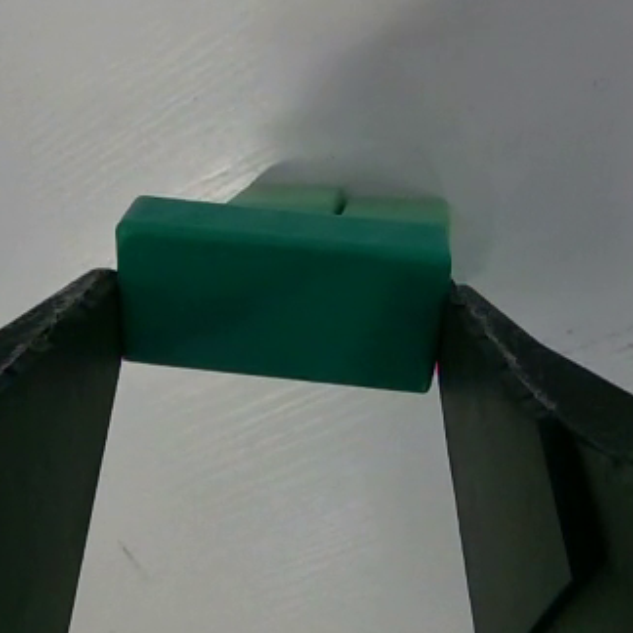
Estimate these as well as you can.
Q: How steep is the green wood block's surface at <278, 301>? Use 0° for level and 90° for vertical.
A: 10 deg
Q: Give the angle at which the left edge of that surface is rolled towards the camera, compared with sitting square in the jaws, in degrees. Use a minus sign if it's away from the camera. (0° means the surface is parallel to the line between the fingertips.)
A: -4
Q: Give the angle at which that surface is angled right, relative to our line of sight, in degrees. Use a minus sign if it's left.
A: -7
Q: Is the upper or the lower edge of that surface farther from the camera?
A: Lower
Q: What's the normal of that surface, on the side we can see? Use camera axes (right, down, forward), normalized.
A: [-0.07, 0.48, -0.87]
